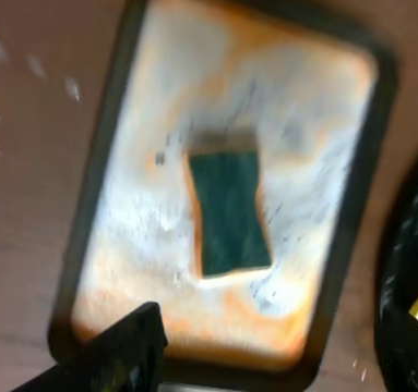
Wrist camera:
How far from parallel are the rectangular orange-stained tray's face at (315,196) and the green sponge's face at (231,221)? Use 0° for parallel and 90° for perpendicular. 3 deg
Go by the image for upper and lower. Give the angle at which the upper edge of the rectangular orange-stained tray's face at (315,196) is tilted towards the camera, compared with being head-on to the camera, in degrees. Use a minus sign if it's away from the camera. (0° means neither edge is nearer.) 7
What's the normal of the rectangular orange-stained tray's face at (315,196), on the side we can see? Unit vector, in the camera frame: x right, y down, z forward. [0.03, 0.11, -0.99]
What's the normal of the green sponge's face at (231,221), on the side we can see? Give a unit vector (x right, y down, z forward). [0.01, 0.15, -0.99]
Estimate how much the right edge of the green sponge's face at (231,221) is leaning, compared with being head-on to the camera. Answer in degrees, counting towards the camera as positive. -4
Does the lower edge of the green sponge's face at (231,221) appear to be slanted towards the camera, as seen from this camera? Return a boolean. false
